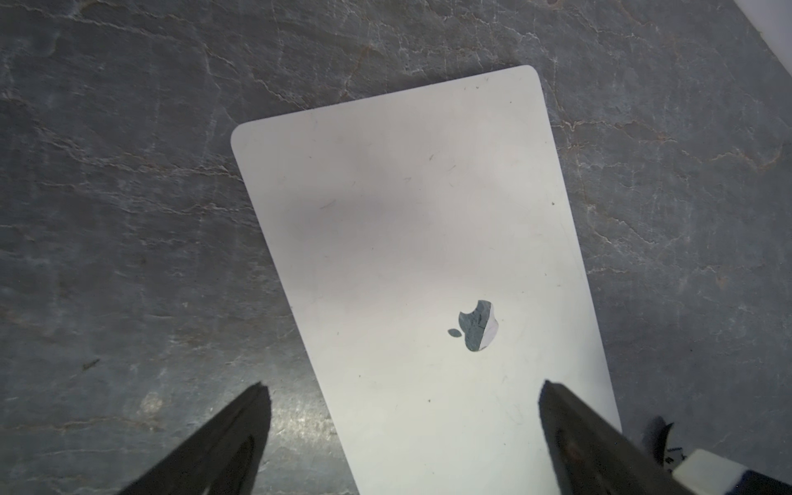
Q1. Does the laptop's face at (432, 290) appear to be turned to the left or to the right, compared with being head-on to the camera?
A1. to the right

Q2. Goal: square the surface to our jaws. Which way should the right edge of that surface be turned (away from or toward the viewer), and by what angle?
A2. turn it 20 deg toward the viewer

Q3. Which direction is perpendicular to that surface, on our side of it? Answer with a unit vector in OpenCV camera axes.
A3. (0.33, -0.03, -0.94)

